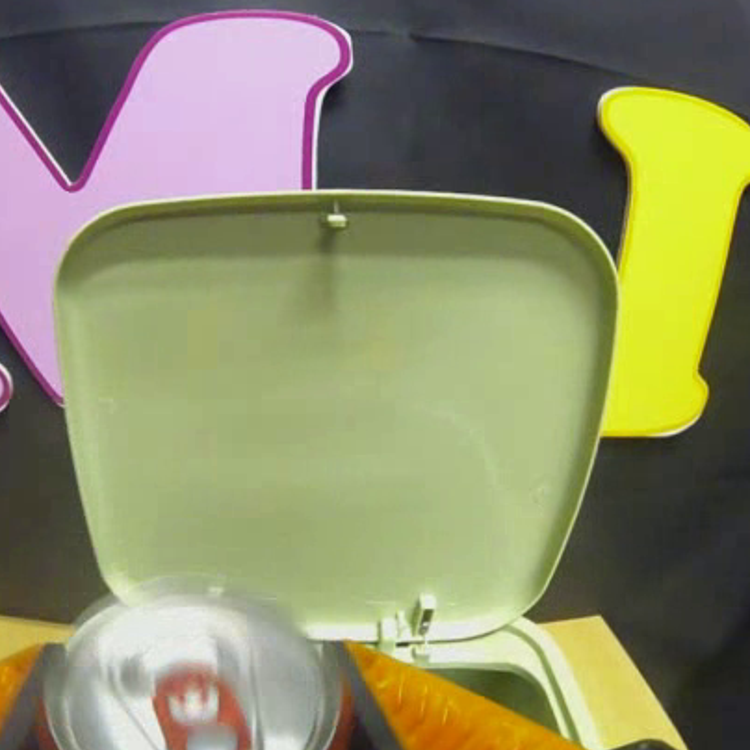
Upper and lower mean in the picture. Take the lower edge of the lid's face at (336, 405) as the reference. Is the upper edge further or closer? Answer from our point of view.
Closer

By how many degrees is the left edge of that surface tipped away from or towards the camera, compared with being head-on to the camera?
Towards the camera by 1 degree

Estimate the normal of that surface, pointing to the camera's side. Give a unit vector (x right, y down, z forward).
x=0.07, y=0.28, z=-0.96

